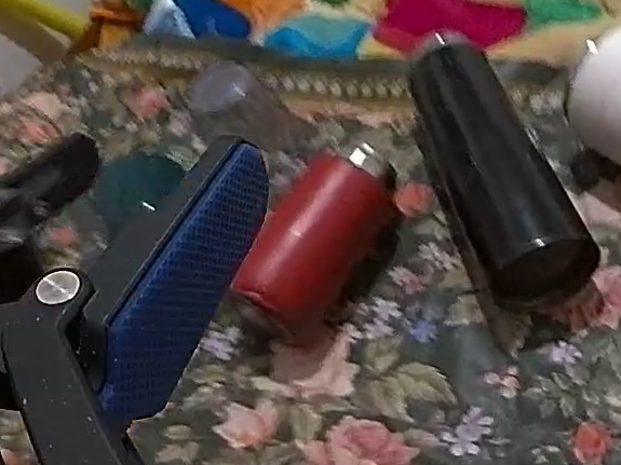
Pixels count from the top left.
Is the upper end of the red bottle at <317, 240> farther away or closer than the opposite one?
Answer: Farther away
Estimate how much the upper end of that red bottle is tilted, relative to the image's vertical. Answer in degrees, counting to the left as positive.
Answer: -33
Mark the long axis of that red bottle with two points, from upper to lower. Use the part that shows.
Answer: <375, 151> and <260, 327>
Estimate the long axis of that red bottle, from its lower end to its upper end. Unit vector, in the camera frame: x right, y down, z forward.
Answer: (0.52, -0.78, 0.35)
